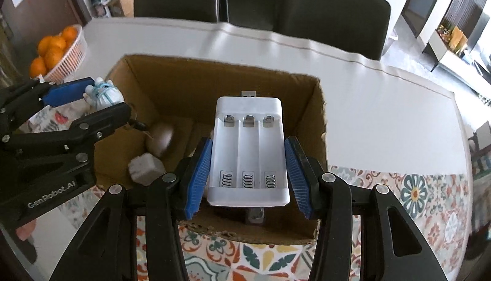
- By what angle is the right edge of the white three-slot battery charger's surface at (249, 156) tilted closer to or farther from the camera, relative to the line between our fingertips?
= 1 deg farther
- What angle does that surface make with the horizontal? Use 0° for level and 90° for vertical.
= 8 deg
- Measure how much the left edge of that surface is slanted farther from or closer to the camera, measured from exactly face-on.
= 2 deg closer
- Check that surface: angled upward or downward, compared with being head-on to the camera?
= up
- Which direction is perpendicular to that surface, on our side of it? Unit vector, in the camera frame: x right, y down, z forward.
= (0.02, -0.47, -0.88)
